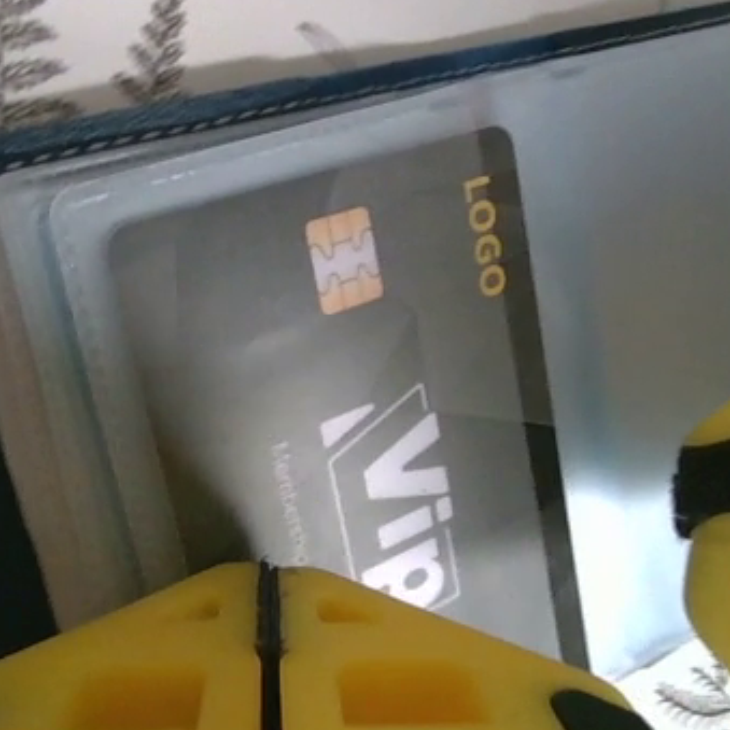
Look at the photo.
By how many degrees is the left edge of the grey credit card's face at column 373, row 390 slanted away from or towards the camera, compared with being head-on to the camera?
35 deg towards
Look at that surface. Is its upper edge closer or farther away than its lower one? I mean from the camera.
closer
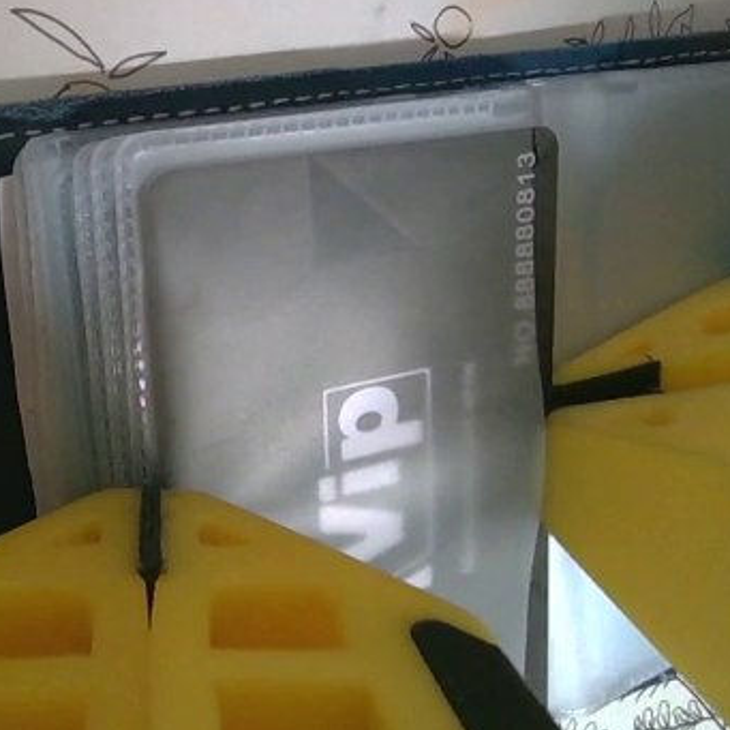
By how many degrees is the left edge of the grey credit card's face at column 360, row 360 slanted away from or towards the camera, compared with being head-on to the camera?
34 deg towards
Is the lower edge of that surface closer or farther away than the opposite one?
farther away
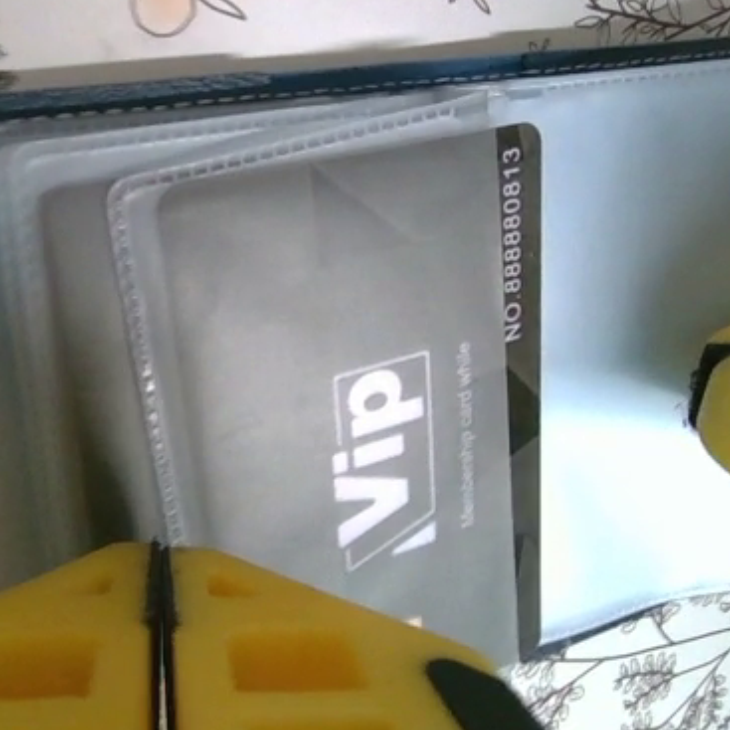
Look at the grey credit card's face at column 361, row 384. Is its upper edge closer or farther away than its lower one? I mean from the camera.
closer
